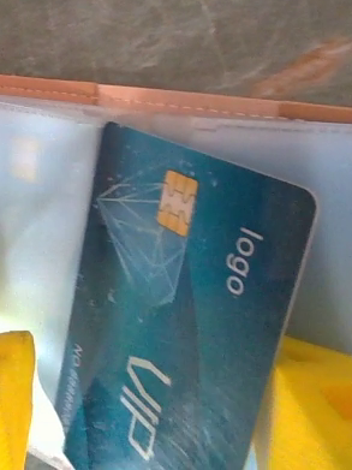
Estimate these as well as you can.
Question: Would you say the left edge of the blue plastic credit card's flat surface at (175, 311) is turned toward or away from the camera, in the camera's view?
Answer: away from the camera

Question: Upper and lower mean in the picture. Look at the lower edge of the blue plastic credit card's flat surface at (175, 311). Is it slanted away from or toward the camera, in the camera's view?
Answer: away from the camera

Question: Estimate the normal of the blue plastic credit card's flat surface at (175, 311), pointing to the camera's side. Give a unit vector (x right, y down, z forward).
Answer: x=-0.64, y=0.10, z=-0.77

